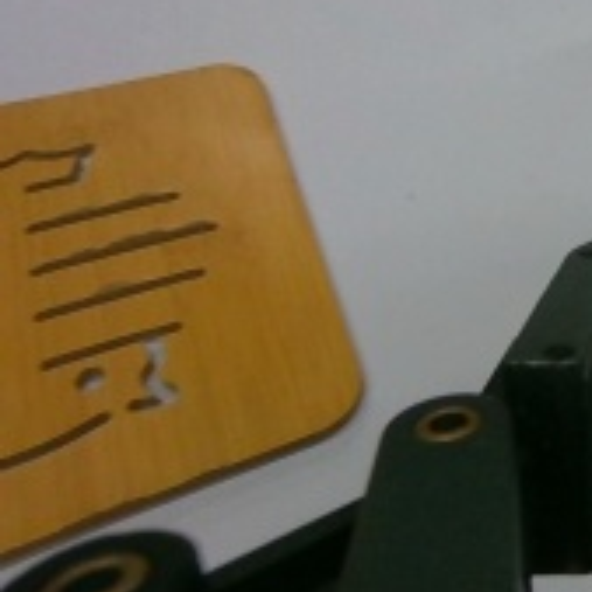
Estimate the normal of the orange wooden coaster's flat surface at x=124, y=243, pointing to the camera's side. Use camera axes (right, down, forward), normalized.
(-0.25, -0.57, -0.78)

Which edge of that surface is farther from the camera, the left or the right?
Left

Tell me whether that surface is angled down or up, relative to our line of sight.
Up

